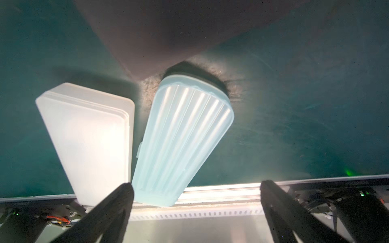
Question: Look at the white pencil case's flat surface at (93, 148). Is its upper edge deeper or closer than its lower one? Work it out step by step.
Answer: Normal (right, down, forward): (0.00, 0.61, -0.79)
Result: Closer

